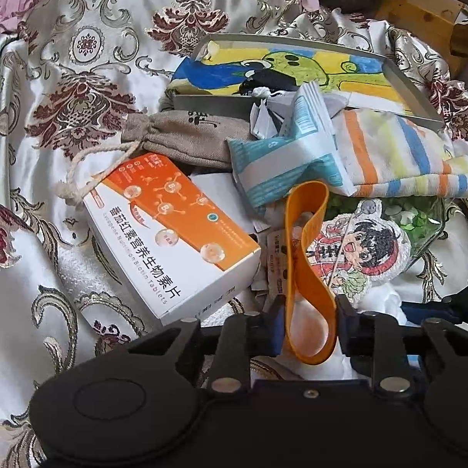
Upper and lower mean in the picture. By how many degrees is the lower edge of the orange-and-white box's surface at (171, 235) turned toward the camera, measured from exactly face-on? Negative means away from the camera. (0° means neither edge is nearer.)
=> 39
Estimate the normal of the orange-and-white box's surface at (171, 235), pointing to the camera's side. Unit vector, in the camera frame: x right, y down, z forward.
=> [0.12, -0.63, -0.76]
